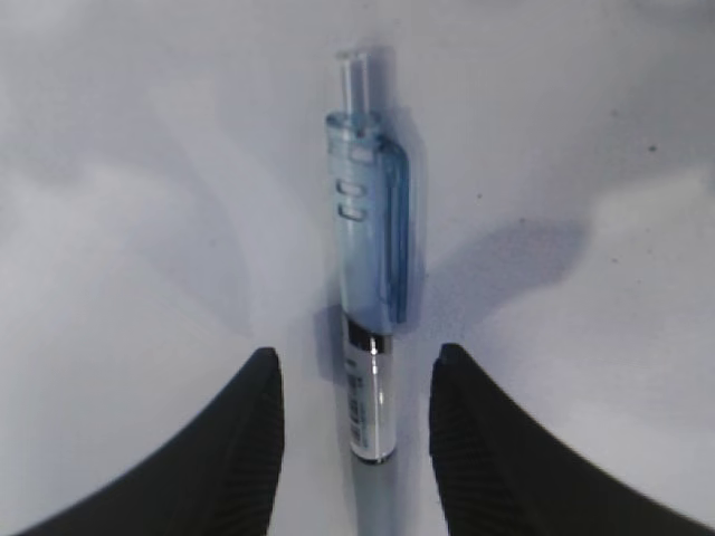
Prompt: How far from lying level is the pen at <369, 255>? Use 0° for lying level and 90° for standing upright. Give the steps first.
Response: Ends: lower <376, 462>; upper <362, 51>
Axis, upper to lower (right, down, forward): [0.04, 0.90, 0.43]
Up: [-0.03, 0.48, -0.88]
Result: 3 degrees

